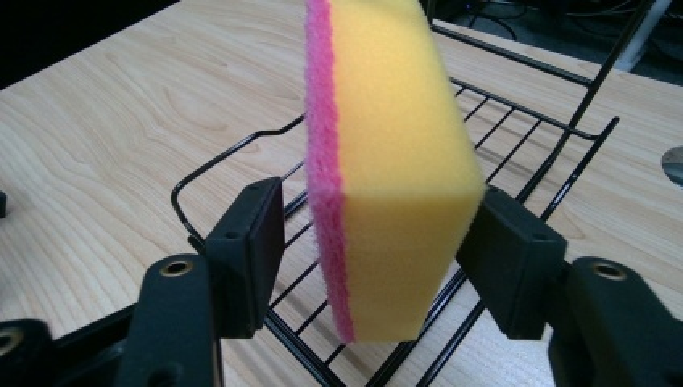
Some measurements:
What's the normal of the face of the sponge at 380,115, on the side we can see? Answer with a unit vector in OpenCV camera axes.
x=0.00, y=-0.56, z=-0.83

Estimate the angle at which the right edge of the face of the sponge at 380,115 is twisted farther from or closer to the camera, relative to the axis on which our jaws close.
1 degree closer to the camera.

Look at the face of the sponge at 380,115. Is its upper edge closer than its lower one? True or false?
False.

